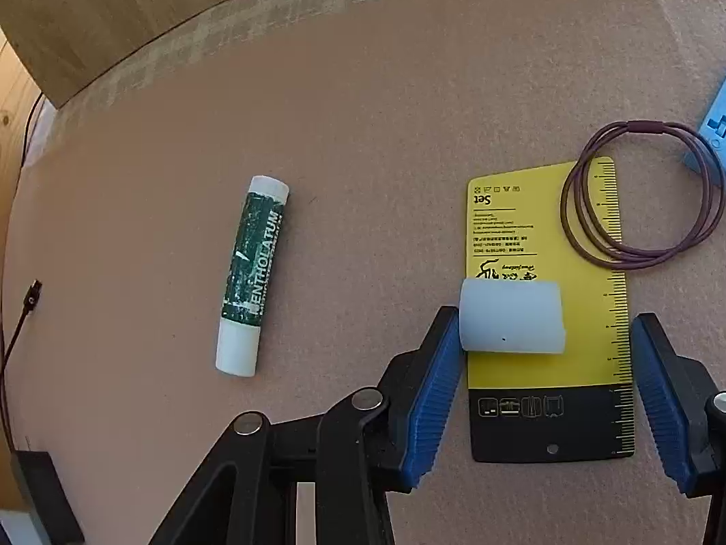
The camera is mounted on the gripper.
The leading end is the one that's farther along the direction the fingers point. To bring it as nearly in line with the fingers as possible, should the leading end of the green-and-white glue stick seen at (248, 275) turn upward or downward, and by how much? turn it 56 deg downward
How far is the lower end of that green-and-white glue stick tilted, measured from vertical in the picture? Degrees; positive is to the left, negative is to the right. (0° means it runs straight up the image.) 10
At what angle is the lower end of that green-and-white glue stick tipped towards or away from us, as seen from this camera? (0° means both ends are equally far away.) 2 deg towards us
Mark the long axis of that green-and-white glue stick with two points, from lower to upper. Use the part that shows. (237, 375) and (271, 177)
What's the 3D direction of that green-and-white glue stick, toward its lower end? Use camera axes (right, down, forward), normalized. [-0.17, 0.98, -0.11]
